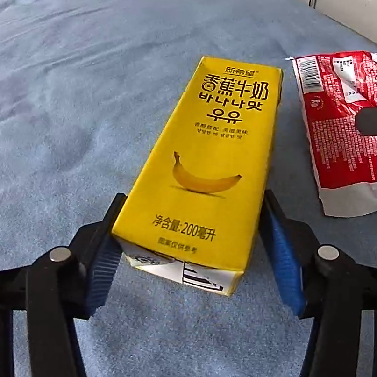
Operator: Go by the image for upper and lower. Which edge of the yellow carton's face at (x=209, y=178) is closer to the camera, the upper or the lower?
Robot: Lower.
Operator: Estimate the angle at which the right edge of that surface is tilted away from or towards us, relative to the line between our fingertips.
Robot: Towards by 3 degrees.
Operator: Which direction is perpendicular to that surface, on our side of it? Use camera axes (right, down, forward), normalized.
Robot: (-0.05, -0.57, -0.82)
